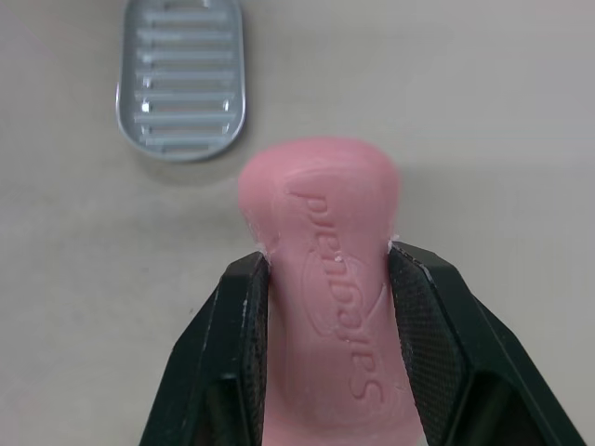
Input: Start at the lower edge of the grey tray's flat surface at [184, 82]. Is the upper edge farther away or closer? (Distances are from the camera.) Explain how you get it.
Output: Normal (right, down, forward): x=0.04, y=-0.25, z=-0.97
Result: farther away
